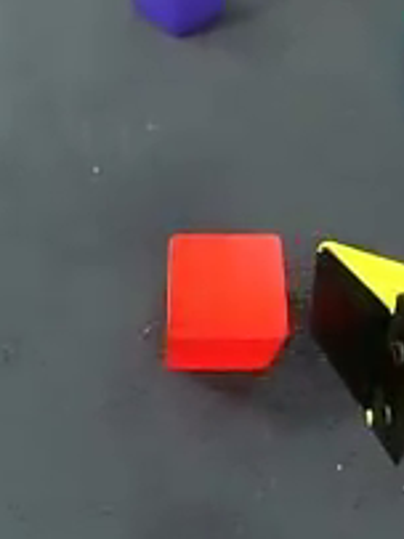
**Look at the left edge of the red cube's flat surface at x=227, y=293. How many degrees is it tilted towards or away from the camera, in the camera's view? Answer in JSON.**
{"direction": "towards", "degrees": 5}

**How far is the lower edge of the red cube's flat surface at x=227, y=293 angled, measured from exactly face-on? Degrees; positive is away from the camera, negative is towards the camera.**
-22

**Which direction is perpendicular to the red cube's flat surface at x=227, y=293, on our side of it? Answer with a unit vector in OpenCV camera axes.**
[0.03, -0.42, -0.91]

